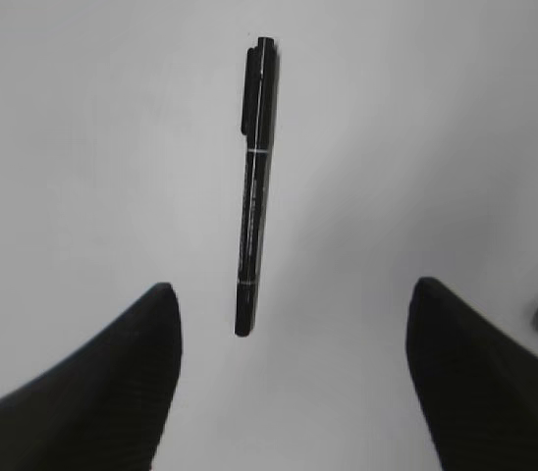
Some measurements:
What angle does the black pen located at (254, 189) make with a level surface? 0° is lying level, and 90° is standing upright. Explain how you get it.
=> Ends: upper (263, 37); lower (243, 336)
Axis, lower to upper (right, down, forward): x=0.07, y=-0.97, z=-0.22
Up: x=-0.10, y=0.19, z=-0.98
Result: 1 deg
